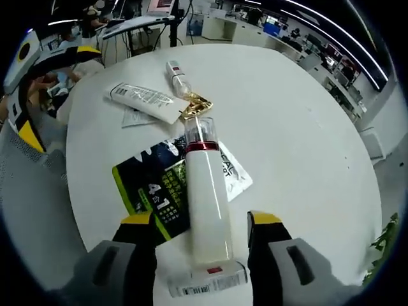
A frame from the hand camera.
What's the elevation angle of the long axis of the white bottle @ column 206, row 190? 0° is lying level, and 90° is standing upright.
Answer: 3°
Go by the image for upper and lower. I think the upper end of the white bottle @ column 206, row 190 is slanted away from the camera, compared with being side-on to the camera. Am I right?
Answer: yes
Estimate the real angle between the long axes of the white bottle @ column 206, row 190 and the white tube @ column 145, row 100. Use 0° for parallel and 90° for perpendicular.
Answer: 63°
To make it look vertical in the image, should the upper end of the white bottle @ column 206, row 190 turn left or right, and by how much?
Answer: turn it right by 6°
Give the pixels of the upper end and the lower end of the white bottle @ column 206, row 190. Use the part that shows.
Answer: column 198, row 117 and column 214, row 262
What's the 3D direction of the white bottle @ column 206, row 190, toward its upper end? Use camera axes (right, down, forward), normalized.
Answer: [-0.10, -0.91, 0.41]
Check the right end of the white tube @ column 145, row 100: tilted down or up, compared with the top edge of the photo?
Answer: down
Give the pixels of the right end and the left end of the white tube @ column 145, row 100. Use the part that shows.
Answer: column 184, row 114 and column 106, row 88
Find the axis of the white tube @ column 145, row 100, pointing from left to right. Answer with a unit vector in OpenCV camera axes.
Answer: [0.91, 0.40, 0.00]
